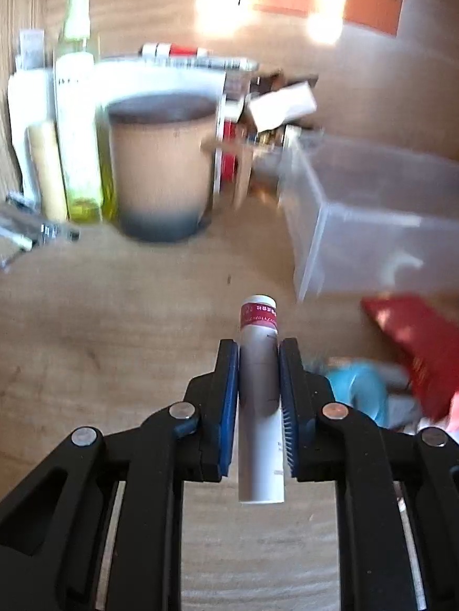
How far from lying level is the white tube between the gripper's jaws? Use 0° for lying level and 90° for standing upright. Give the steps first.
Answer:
Ends: upper (257,295); lower (262,503)
Axis, lower to upper (right, down, forward): (0.03, -0.86, 0.51)
Up: (0.04, -0.68, -0.73)
Result: 12 degrees
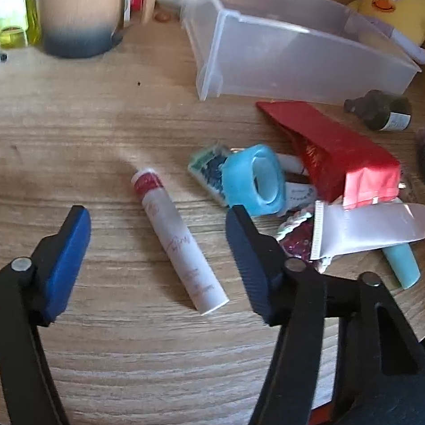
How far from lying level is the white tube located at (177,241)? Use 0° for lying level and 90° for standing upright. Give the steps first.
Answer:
Ends: lower (215,310); upper (140,170)
Axis, upper to lower (right, down, forward): (0.50, 0.80, -0.32)
Up: (0.24, -0.47, -0.85)
Result: 1 degree
